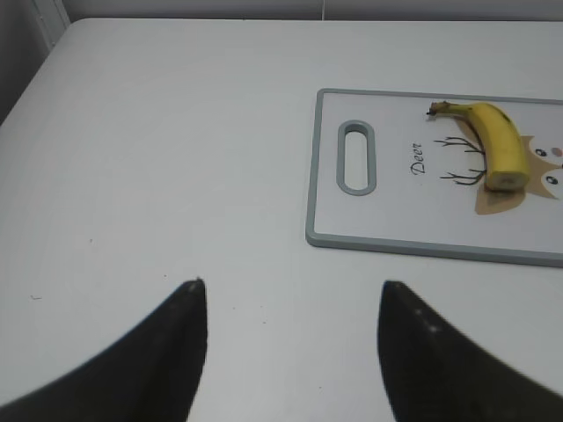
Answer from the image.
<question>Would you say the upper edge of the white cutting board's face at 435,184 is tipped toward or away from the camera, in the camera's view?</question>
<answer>Away</answer>
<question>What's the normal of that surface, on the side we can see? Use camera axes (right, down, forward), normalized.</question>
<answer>[-0.03, -0.61, -0.79]</answer>
